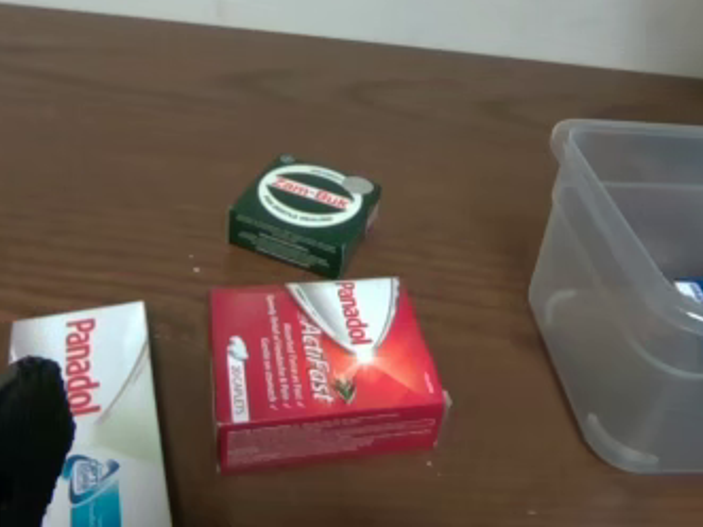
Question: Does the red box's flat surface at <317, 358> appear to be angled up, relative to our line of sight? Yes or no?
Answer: Yes.

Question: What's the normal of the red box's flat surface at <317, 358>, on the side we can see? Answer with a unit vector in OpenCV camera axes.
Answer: (0.11, -0.73, -0.68)

